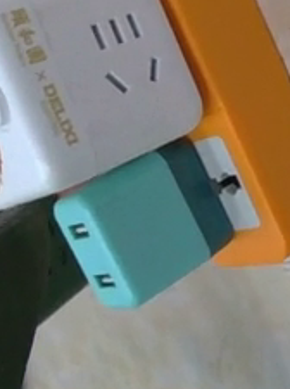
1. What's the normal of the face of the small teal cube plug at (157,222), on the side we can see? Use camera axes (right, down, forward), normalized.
x=0.48, y=-0.10, z=-0.87
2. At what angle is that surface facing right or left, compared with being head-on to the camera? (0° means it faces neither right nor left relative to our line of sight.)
30 degrees right
